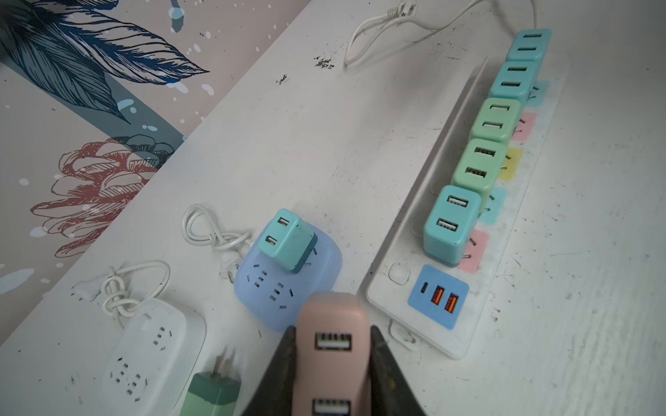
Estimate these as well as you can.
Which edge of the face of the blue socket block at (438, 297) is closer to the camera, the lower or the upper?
the lower edge
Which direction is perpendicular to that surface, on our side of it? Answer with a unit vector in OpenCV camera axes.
x=-0.34, y=-0.47, z=-0.81
